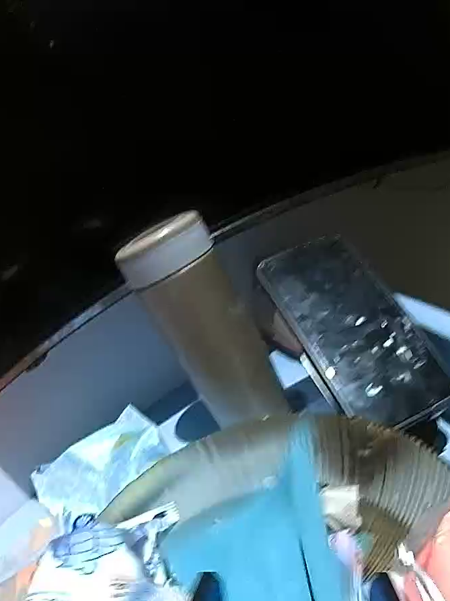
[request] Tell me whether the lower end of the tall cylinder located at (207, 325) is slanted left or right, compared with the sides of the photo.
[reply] Right
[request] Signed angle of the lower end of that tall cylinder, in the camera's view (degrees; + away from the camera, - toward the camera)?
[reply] 24
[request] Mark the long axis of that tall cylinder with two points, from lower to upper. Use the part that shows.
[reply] (260, 426) and (155, 225)
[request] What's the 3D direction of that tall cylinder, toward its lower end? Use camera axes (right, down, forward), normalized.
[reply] [0.40, 0.85, 0.34]
